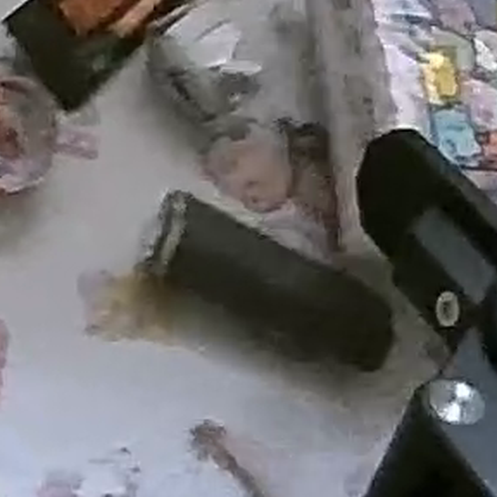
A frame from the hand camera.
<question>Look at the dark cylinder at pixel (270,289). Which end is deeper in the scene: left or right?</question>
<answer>Right.</answer>
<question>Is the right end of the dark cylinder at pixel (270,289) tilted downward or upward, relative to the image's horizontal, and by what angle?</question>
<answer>28 degrees down.</answer>
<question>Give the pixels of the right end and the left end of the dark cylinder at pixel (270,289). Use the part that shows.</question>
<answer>(389,352) and (150,226)</answer>
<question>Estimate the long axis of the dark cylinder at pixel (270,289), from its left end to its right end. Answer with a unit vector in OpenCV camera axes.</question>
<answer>(0.86, 0.45, 0.23)</answer>
